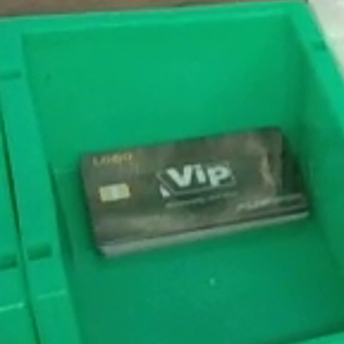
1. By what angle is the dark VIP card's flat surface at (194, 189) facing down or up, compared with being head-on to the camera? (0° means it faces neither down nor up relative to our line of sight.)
37 degrees up
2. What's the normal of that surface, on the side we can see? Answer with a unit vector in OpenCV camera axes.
[-0.09, -0.62, -0.78]
